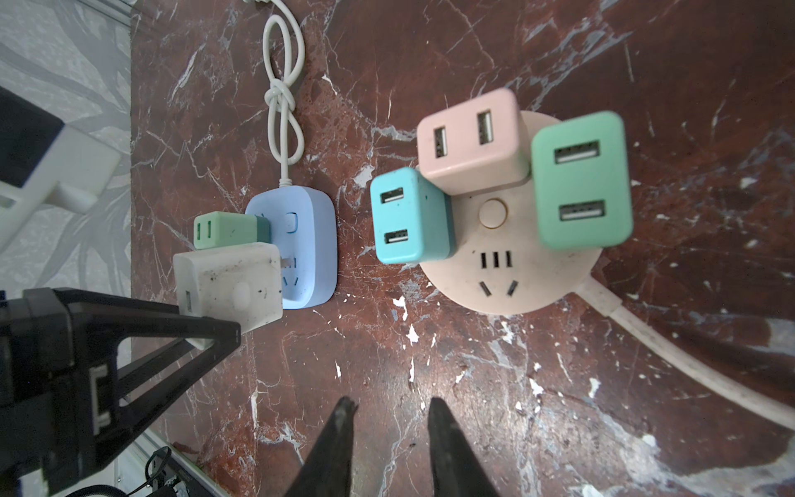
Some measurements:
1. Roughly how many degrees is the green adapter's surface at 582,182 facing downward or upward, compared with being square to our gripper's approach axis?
Upward by 27 degrees
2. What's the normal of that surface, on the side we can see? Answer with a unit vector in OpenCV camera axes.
x=-0.46, y=-0.01, z=-0.89
